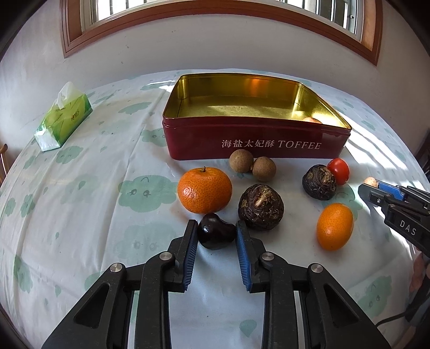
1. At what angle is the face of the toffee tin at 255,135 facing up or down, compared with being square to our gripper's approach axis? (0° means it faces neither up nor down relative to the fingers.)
down by 34 degrees
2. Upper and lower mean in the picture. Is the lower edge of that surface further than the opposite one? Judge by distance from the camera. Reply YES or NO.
YES
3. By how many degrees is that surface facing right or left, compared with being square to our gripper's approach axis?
right by 4 degrees
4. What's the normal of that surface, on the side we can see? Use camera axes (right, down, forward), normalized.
(0.05, 0.73, -0.68)
